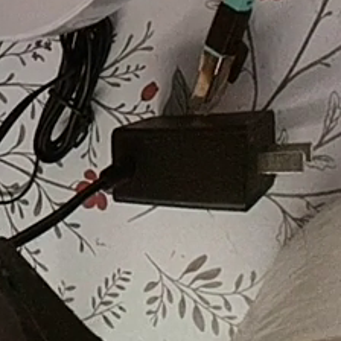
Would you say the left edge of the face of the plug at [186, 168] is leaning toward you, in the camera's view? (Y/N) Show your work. Normal (right, down, forward): (-0.40, 0.20, -0.89)
Result: N
